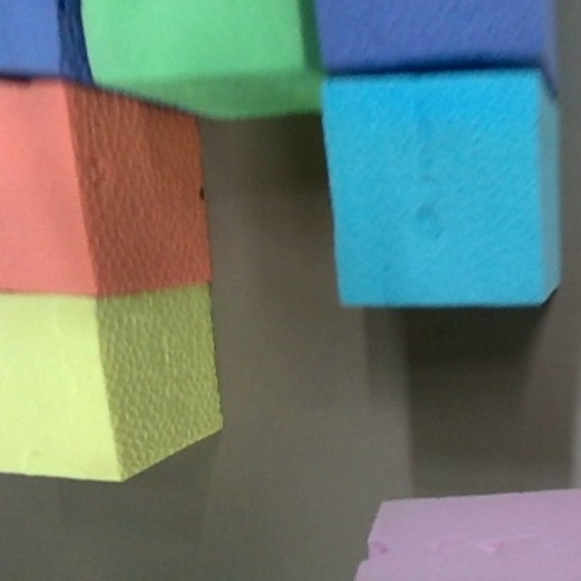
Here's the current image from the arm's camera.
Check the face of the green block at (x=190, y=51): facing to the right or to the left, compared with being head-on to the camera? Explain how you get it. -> Normal (right, down, forward): x=-0.44, y=0.09, z=-0.89
Result: to the left
